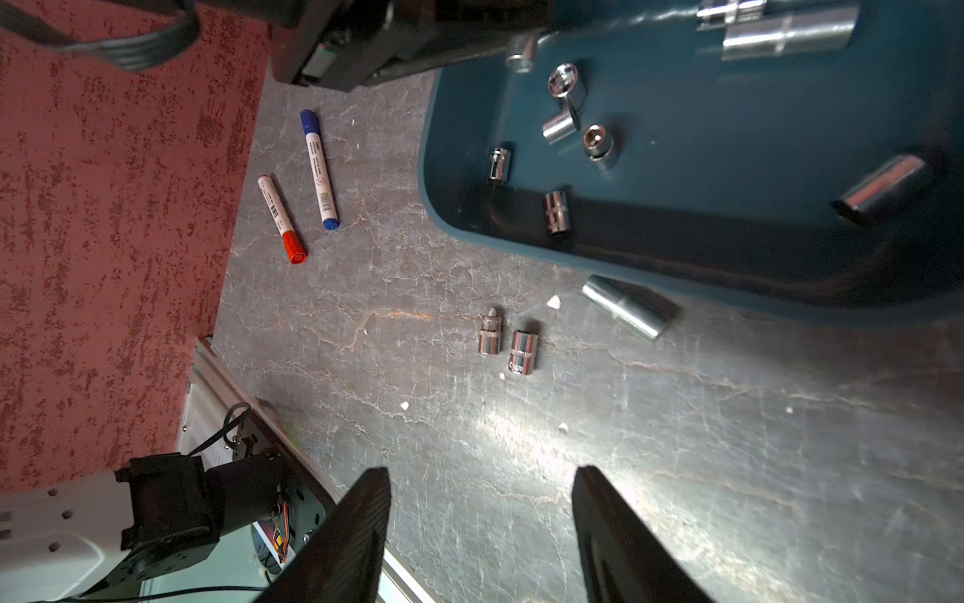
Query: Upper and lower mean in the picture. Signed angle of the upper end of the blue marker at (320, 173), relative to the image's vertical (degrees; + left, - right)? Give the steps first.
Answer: Ends: upper (307, 109); lower (331, 230)
Result: 12
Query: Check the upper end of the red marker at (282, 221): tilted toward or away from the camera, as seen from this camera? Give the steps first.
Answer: Ends: upper (262, 175); lower (300, 263)
Axis, lower to upper (right, down, forward): [-0.55, -0.74, 0.38]
Result: Away from the camera.
